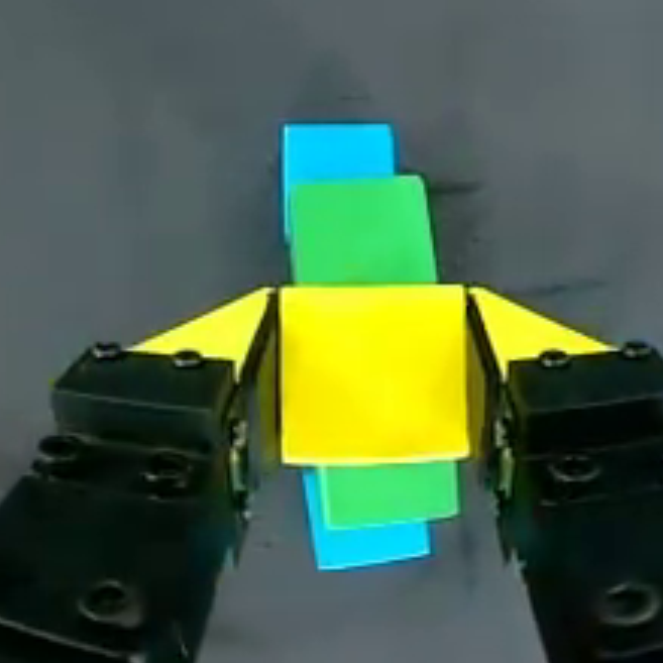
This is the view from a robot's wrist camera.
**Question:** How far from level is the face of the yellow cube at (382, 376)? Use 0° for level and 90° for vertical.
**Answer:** 12°.

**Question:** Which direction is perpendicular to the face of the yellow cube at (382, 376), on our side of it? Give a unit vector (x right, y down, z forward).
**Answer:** [-0.08, -0.14, -0.99]

